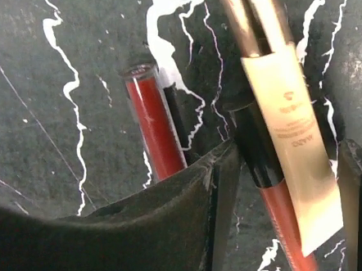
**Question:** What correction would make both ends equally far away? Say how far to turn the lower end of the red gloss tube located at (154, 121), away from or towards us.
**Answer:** turn it 21° towards us

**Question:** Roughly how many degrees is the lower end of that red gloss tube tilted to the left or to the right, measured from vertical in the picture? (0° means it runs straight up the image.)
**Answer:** 16° right

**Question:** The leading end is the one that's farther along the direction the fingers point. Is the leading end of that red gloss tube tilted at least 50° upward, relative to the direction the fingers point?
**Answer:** yes

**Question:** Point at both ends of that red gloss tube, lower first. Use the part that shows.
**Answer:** (170, 177) and (137, 64)

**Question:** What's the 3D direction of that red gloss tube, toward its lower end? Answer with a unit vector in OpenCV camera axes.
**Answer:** (0.24, 0.89, 0.39)

